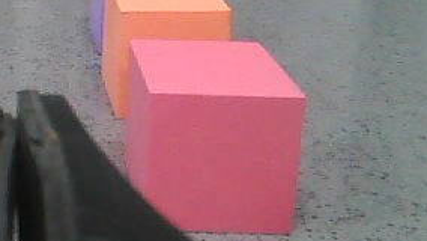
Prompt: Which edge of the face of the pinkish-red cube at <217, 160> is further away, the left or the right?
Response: the right edge

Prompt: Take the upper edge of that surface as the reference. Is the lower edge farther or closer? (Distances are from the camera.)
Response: farther

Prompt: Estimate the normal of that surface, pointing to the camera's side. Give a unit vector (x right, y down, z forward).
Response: [0.19, 0.44, -0.88]

